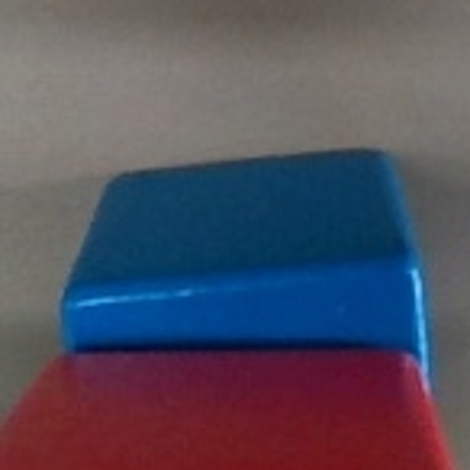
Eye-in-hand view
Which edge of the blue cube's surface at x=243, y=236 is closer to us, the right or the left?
The right edge

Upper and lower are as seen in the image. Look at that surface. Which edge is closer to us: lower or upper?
The lower edge

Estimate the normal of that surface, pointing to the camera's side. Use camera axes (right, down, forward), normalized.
(-0.10, -0.91, -0.39)

